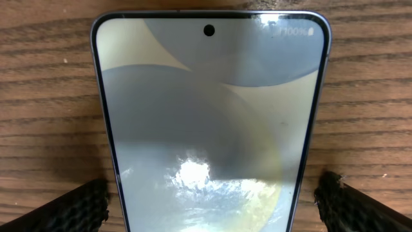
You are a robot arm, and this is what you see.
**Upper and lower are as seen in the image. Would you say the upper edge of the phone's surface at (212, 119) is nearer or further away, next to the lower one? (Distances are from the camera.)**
Nearer.

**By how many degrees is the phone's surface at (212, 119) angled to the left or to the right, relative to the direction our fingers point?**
1° left.

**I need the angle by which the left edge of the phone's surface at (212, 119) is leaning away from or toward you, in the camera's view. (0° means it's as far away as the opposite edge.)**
0°.

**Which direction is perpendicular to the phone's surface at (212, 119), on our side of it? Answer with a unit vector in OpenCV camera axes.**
x=-0.02, y=0.37, z=-0.93

